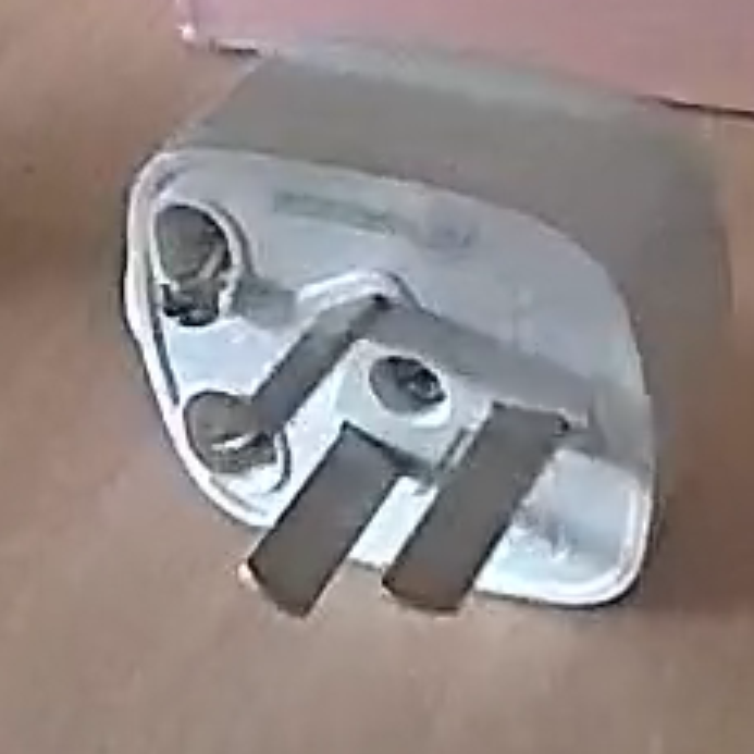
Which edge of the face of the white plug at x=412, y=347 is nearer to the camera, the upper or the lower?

The upper edge.

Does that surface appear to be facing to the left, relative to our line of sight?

Yep.

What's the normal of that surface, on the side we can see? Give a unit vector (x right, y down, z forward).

x=-0.39, y=0.51, z=-0.77

